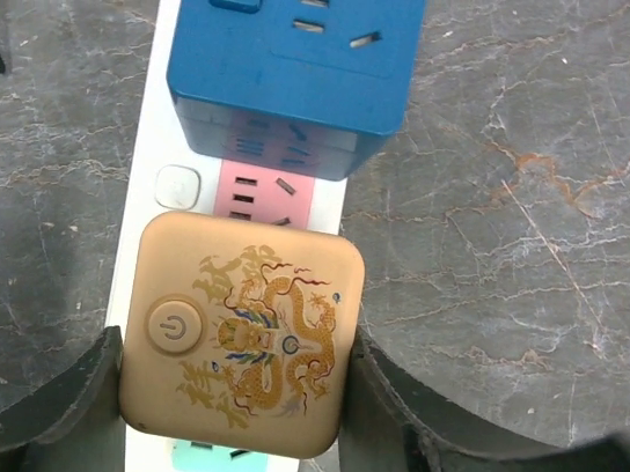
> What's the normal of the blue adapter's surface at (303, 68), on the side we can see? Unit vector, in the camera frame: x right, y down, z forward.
[0.13, -0.04, -0.99]
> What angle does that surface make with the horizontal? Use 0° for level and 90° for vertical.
3 degrees
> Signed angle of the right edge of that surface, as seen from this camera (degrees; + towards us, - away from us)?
-6
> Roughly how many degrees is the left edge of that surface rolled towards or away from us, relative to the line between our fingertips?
0 degrees
